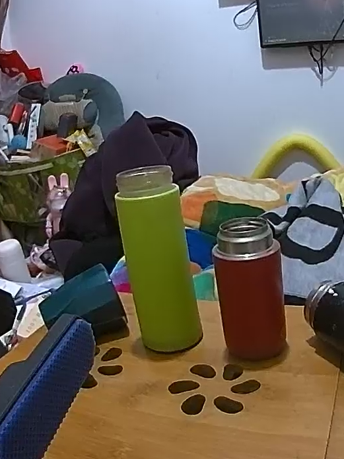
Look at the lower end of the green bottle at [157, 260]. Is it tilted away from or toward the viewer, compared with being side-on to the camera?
Away from the viewer

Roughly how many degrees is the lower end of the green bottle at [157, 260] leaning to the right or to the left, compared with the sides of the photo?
To the right by 10 degrees

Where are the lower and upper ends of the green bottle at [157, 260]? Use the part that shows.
[176, 351] and [143, 167]

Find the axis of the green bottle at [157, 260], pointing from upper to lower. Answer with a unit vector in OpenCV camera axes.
x=0.15, y=0.96, z=0.25

